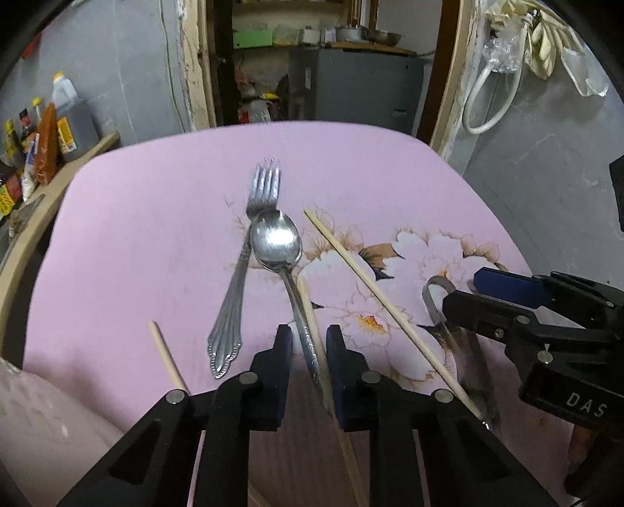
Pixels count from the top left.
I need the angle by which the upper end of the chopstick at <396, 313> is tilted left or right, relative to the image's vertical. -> 40° left
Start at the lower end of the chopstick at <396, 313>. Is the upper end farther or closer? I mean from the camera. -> farther
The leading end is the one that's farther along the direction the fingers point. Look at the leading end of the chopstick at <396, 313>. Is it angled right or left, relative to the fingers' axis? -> left
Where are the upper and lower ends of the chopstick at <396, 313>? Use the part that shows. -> <303, 210> and <478, 421>
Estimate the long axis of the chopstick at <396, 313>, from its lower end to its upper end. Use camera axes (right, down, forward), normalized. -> x=-0.51, y=-0.64, z=0.57
